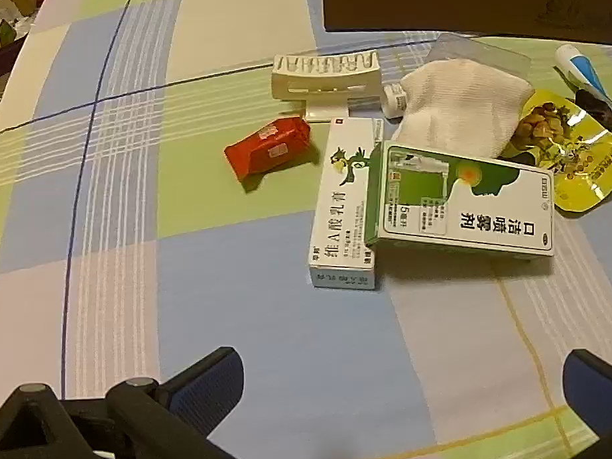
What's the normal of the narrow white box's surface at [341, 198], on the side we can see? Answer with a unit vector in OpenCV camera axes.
[-0.11, -0.57, -0.82]
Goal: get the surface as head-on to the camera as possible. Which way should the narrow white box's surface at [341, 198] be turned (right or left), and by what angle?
turn it right by 3 deg
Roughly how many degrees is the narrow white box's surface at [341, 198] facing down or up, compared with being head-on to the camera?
up by 38 deg
